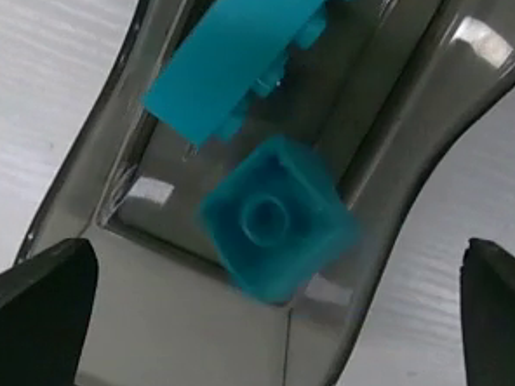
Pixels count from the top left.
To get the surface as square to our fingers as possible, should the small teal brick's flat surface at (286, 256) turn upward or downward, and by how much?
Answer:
turn it 37° down
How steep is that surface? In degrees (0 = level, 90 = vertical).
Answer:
9°
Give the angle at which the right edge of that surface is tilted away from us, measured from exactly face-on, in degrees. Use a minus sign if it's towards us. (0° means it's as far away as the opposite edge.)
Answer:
-6
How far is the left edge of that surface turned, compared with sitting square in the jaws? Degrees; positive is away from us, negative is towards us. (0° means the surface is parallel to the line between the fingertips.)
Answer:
5
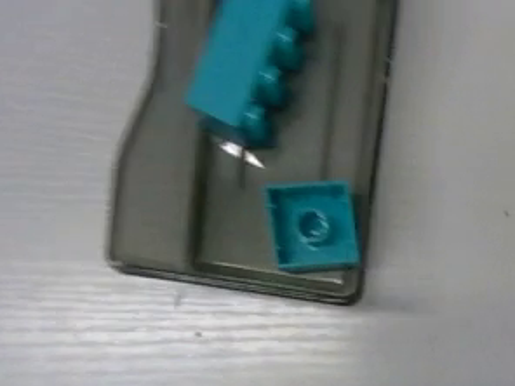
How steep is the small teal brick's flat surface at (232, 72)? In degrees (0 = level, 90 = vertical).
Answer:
1°
